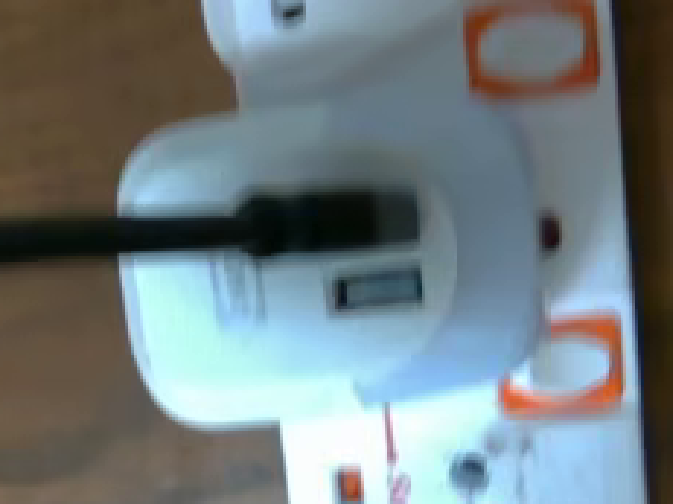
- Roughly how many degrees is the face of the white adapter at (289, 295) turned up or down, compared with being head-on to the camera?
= 7 degrees down
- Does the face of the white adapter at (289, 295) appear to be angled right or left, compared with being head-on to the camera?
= left
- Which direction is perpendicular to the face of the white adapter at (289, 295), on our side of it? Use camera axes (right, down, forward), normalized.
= [-0.31, 0.07, -0.95]
